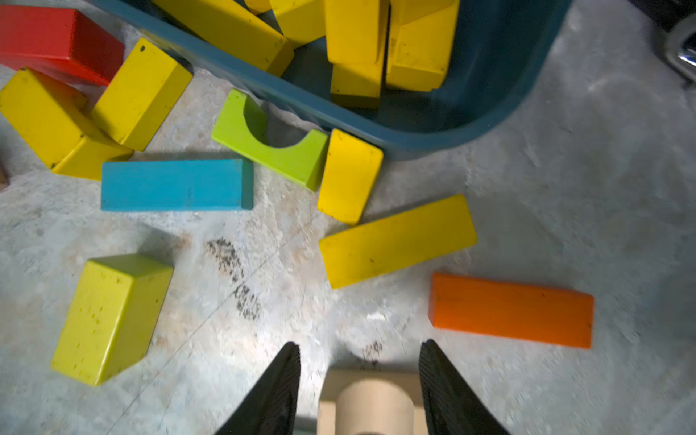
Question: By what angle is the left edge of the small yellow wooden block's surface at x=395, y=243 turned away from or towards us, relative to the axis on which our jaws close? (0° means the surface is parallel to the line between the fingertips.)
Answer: 1° away

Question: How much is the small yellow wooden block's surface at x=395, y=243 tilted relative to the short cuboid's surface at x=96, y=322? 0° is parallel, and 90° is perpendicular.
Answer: 2°

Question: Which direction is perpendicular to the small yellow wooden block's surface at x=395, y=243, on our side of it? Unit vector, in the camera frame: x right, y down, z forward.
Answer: [-0.04, -0.05, -1.00]

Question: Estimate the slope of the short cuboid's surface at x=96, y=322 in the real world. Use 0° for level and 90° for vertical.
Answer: 1°

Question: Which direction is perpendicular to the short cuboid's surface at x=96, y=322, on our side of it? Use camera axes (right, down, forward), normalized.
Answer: [-0.01, -0.03, -1.00]

